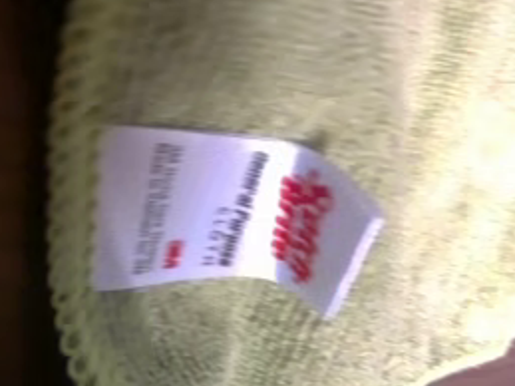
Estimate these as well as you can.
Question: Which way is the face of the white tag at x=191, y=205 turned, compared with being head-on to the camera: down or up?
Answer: down

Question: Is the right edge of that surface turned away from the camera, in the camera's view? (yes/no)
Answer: yes

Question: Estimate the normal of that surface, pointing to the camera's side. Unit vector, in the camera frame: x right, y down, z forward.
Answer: [0.72, 0.28, -0.64]

